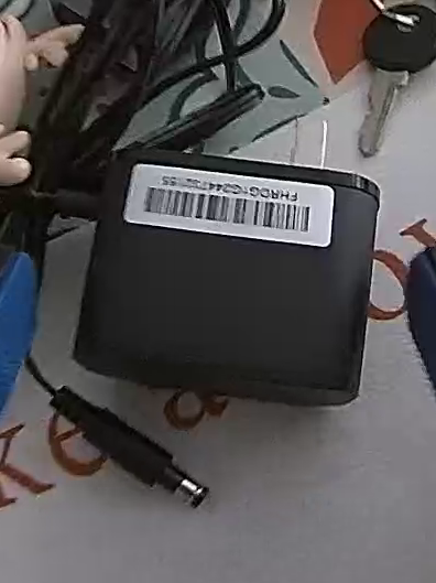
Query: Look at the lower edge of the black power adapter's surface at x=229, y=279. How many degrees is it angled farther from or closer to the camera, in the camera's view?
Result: Closer to the camera by 11 degrees
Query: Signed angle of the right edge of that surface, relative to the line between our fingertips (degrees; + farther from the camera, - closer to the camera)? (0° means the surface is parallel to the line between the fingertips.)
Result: -1
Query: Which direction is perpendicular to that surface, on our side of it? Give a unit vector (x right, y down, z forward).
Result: [-0.01, -0.18, -0.98]
